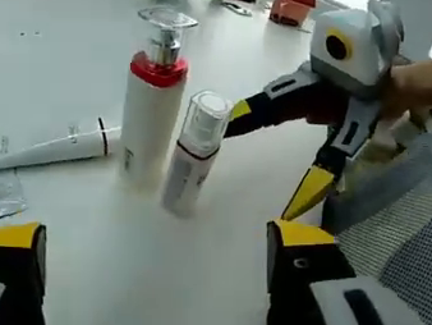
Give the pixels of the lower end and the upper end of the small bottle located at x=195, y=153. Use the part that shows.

x=173, y=213 and x=216, y=93

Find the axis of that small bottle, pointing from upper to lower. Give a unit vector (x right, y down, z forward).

x=-0.30, y=0.72, z=0.62

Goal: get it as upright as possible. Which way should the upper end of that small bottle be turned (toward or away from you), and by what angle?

turn it toward me by 4°

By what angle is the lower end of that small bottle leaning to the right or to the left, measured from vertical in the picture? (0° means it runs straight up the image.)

to the left by 20°

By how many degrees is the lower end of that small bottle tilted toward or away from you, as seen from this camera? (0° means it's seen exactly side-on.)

away from me by 41°

